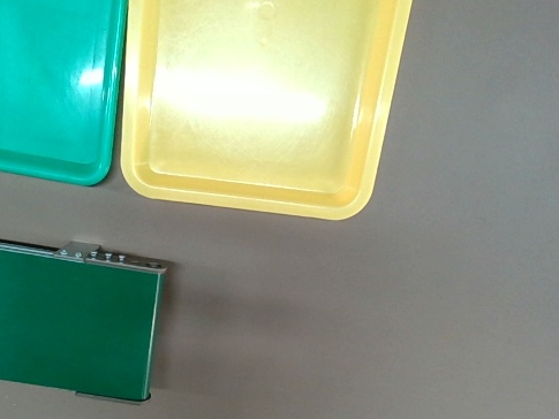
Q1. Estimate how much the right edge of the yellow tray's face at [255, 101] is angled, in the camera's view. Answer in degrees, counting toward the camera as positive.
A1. -3

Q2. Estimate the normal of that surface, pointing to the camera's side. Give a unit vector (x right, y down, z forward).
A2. x=0.10, y=0.15, z=-0.98

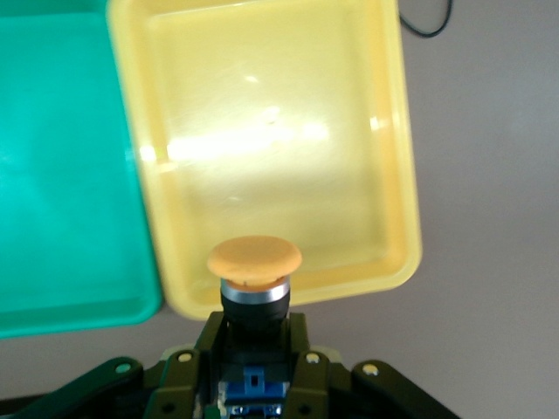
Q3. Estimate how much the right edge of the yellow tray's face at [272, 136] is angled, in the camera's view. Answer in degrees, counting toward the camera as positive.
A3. -2

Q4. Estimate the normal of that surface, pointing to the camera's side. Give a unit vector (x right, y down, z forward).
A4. x=0.05, y=0.13, z=-0.99

